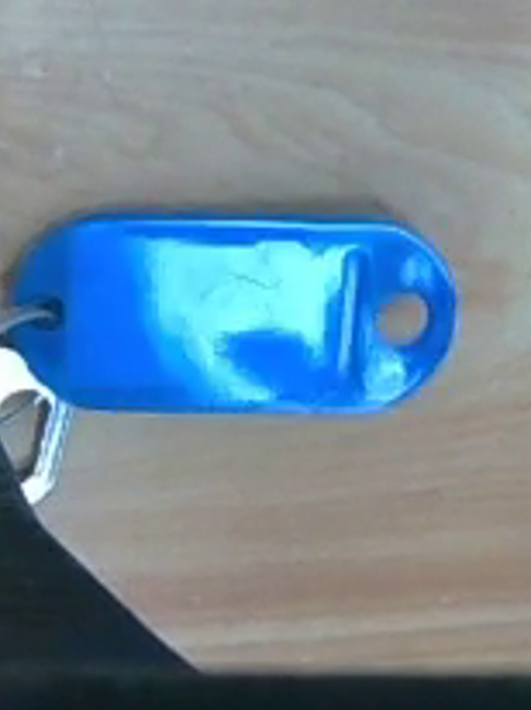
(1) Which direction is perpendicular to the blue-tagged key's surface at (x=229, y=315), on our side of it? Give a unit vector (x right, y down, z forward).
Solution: [0.28, 0.42, -0.86]
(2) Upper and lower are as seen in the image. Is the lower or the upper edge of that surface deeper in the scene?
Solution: The lower edge
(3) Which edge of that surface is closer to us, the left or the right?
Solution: The left edge
